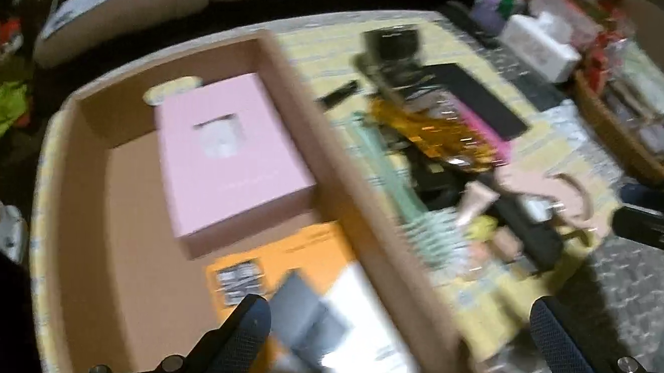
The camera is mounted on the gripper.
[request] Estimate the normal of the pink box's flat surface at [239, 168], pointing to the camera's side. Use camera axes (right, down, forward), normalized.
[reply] x=0.07, y=-0.59, z=-0.81
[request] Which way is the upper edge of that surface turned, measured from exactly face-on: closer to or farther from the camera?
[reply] farther
